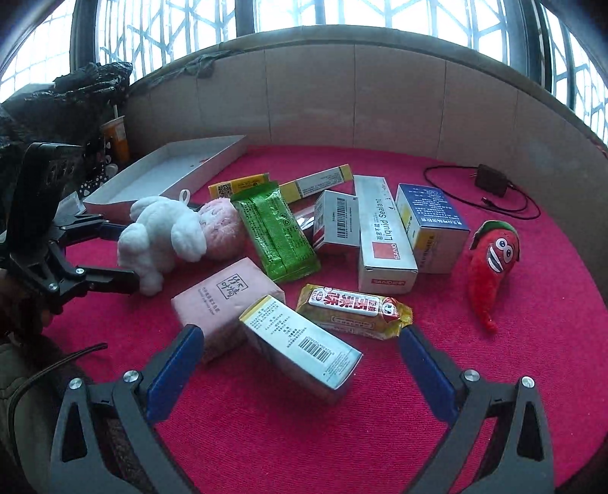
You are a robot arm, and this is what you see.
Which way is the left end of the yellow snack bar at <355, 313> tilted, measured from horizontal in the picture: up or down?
up
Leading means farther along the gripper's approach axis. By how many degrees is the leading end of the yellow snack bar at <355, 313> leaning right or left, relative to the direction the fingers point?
left by 70 degrees
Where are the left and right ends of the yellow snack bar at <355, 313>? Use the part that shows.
<298, 301> and <412, 324>
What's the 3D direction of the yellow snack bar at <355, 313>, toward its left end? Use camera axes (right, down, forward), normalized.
(-0.94, -0.16, 0.29)
